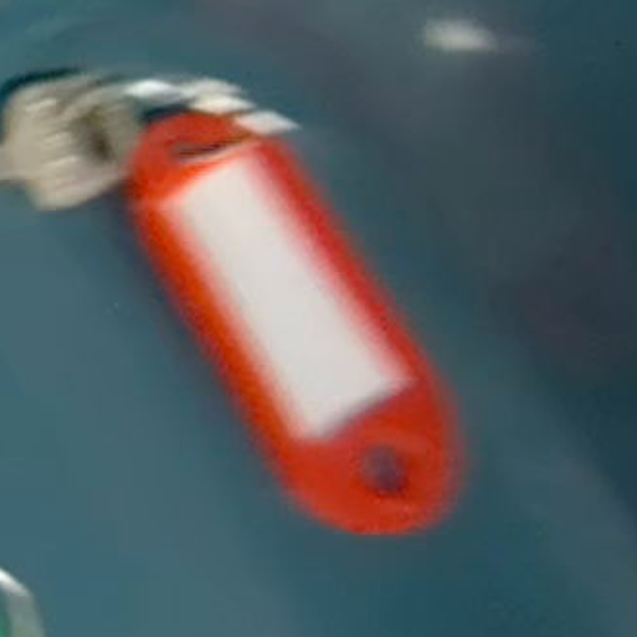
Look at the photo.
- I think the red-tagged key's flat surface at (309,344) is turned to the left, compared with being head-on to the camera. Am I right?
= No
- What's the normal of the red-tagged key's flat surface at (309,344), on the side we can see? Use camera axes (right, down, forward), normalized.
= (0.56, -0.01, -0.83)
